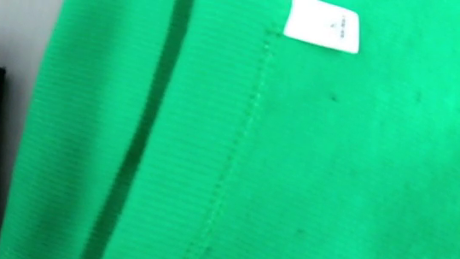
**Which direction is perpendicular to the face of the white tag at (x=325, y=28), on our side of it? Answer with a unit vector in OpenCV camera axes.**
[-0.04, -0.04, -1.00]

